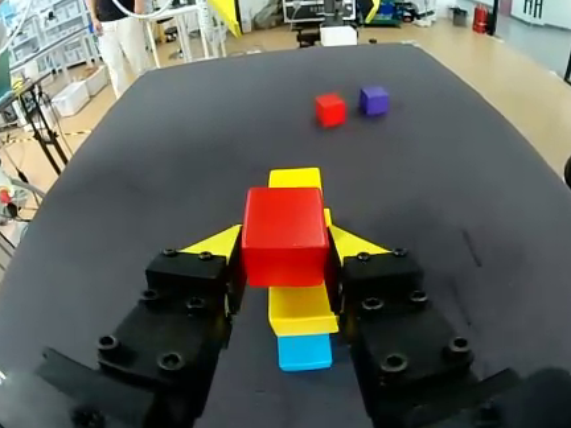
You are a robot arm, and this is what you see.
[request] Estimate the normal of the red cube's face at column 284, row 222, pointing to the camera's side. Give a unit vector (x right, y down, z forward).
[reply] (-0.04, -0.65, -0.76)
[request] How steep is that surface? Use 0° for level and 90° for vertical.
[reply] 4°
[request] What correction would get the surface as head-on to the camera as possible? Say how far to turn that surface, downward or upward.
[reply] Turn it down by 39°
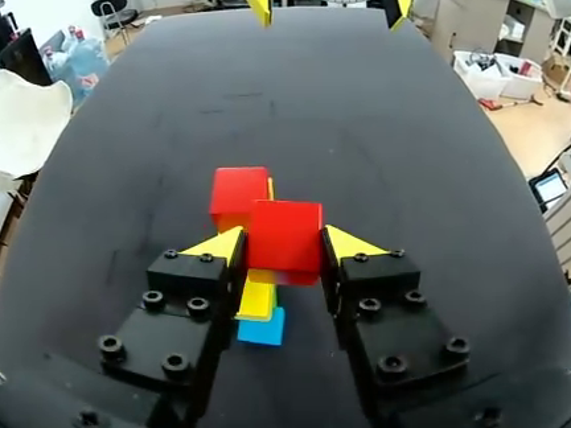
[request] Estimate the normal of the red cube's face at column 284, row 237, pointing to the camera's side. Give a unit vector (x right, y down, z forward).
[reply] (-0.01, -0.44, -0.90)
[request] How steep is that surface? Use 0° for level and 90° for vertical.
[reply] 3°
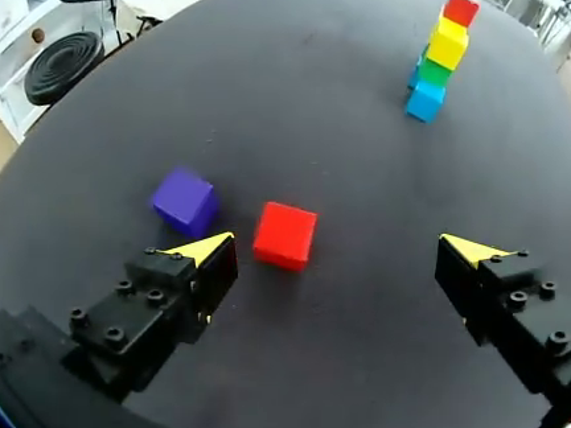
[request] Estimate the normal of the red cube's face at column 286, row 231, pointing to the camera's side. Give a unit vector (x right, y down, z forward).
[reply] (0.06, -0.36, -0.93)
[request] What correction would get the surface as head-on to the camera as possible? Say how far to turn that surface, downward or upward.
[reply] Turn it down by 17°
